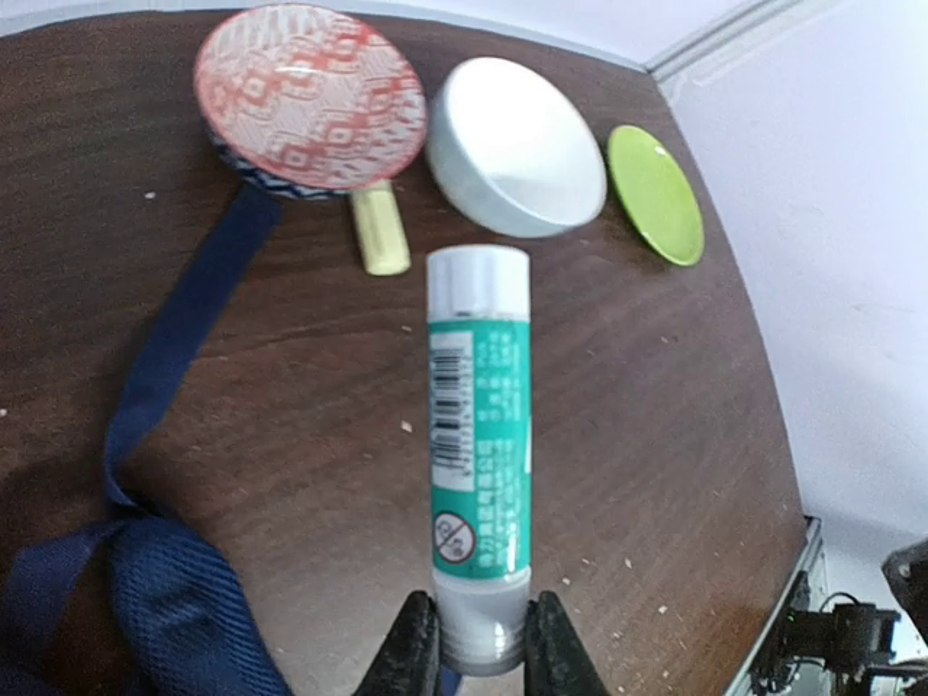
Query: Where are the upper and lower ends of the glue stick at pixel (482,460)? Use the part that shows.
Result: (481,245) and (481,675)
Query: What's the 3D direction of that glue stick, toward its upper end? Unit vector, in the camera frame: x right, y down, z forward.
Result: (0.00, -1.00, 0.04)
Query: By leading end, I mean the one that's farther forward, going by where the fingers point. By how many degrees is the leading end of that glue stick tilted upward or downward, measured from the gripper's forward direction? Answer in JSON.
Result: {"direction": "up", "degrees": 65}
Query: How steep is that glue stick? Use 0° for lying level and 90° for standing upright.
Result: 11 degrees
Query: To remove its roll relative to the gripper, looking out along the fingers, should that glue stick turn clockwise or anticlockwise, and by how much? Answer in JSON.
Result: {"turn": "none", "degrees": 0}
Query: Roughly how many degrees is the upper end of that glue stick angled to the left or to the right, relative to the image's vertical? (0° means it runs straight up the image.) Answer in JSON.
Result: {"direction": "none", "degrees": 0}
